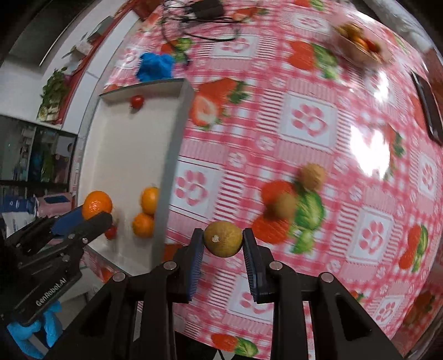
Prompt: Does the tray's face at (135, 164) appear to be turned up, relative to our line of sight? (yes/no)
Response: Yes.

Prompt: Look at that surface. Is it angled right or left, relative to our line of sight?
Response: Left.

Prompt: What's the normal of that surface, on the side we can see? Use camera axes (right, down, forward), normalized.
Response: [-0.25, -0.08, -0.97]

